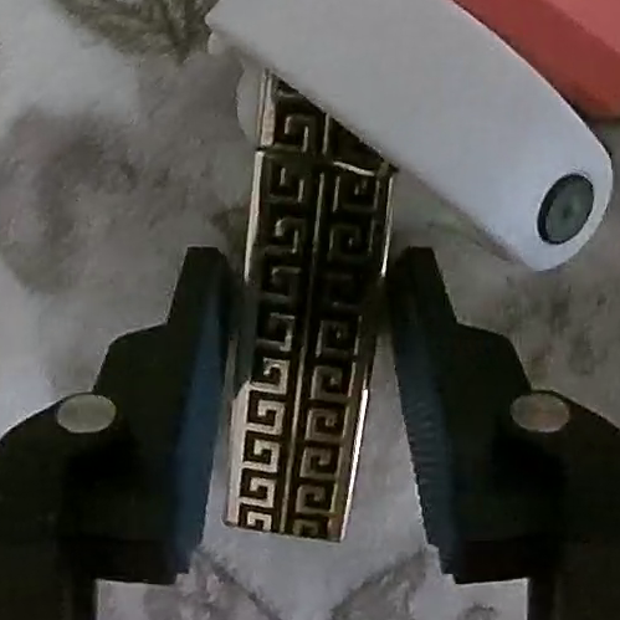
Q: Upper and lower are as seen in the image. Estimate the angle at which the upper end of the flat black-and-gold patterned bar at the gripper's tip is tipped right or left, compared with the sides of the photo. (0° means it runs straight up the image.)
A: right by 5 degrees
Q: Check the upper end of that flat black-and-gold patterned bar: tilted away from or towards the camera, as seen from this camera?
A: towards
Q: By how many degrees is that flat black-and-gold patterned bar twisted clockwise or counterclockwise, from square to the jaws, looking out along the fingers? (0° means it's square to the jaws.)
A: clockwise by 4 degrees
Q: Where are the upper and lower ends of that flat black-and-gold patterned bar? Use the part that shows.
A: (329,82) and (287,537)
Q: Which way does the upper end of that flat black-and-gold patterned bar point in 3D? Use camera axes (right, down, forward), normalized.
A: [0.08, -0.94, -0.33]
